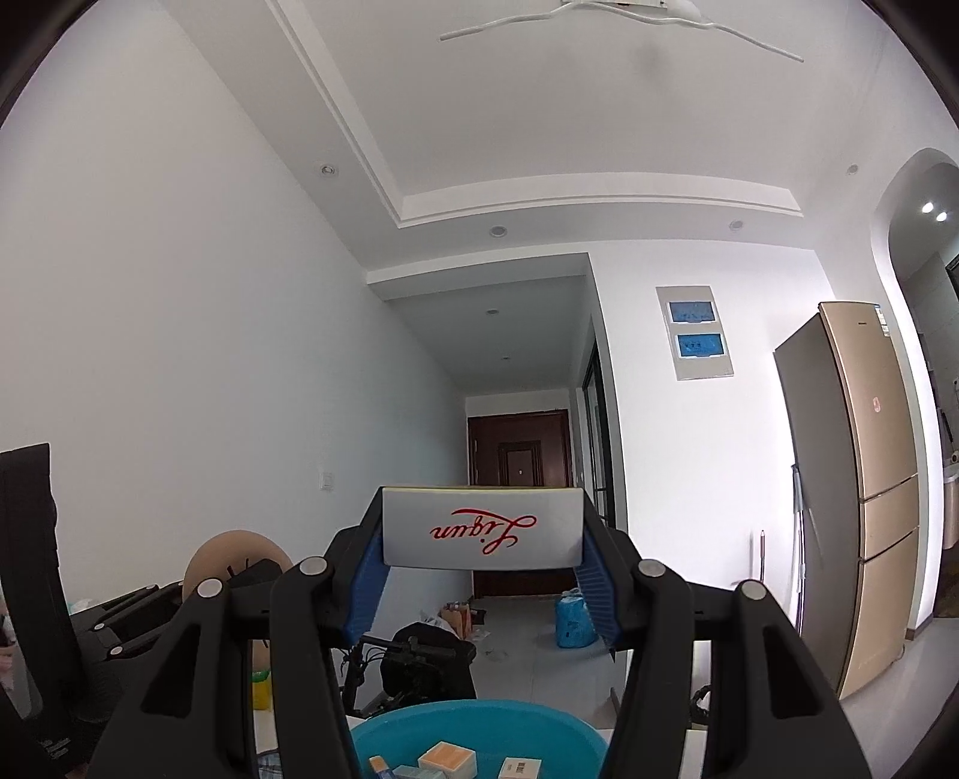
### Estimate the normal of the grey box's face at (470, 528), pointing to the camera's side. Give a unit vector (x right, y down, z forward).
x=0.05, y=-0.46, z=-0.89

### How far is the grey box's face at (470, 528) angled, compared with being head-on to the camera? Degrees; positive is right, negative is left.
2

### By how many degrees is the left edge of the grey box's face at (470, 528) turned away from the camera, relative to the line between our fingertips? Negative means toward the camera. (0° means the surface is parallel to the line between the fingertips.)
-2

